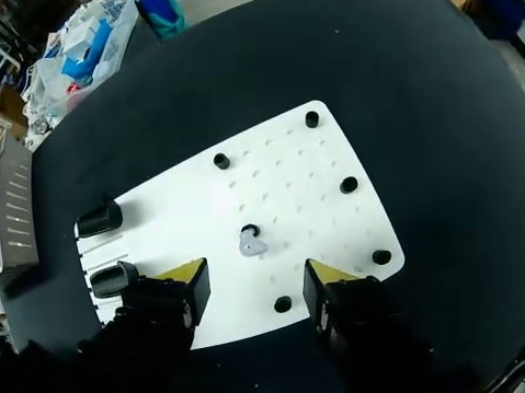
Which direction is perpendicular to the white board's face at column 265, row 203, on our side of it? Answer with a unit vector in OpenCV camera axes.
[-0.15, -0.16, -0.98]
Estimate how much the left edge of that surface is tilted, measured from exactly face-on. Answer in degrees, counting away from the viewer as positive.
8
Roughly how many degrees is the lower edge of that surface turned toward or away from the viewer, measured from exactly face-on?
7 degrees toward
